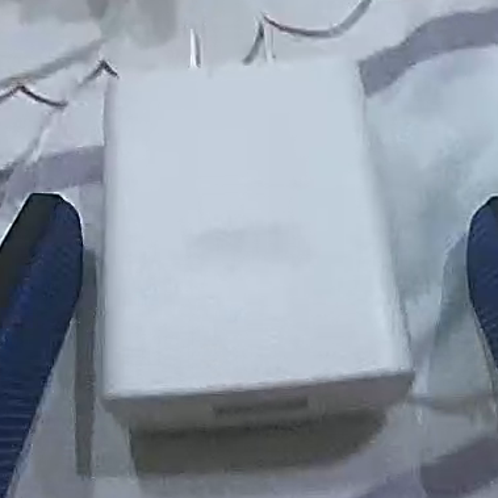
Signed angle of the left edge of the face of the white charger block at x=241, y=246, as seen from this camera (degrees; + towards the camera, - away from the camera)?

-5

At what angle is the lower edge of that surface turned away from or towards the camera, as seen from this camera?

Towards the camera by 24°

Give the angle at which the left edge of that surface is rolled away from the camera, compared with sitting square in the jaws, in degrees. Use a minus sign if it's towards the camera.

3

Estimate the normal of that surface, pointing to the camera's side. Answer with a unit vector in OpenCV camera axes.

(-0.06, -0.40, -0.92)

